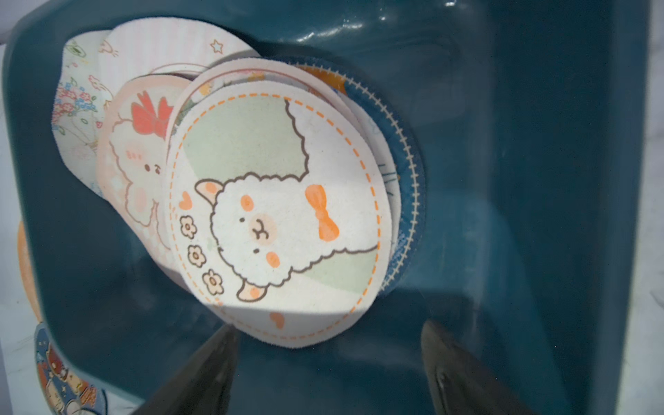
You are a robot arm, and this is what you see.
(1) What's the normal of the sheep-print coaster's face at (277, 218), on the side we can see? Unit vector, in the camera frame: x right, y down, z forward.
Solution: x=-0.26, y=0.20, z=-0.94
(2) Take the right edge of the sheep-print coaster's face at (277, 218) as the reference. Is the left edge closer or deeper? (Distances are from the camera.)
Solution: deeper
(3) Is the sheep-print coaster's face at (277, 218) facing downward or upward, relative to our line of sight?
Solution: downward
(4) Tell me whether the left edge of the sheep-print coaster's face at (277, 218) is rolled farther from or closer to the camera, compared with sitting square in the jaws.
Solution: farther from the camera
